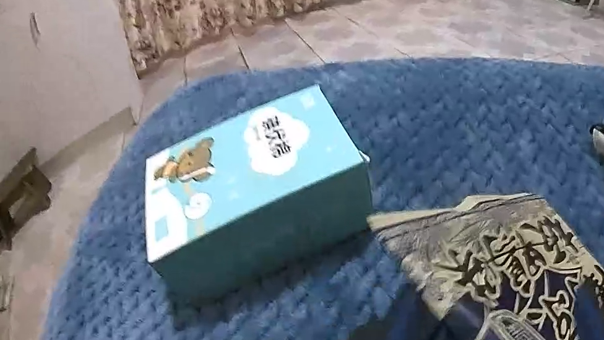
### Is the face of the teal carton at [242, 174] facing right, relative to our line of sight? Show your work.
Normal (right, down, forward): x=-0.23, y=-0.69, z=-0.69
Result: no

